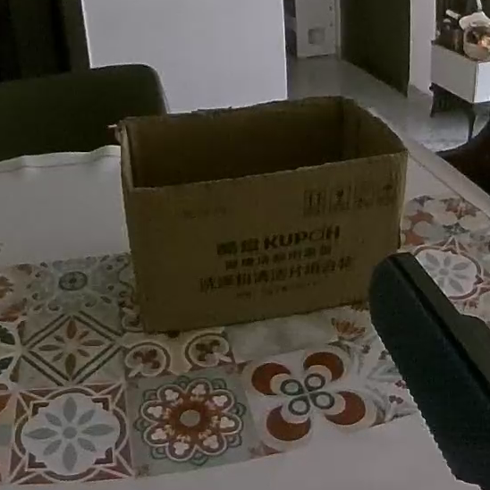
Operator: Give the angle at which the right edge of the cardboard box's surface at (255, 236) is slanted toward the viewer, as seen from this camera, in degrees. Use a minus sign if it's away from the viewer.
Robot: -14
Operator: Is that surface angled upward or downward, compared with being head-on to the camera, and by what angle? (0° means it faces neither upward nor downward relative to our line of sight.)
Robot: 35° downward
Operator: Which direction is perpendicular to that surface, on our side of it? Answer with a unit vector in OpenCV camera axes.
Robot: [0.19, 0.57, -0.80]
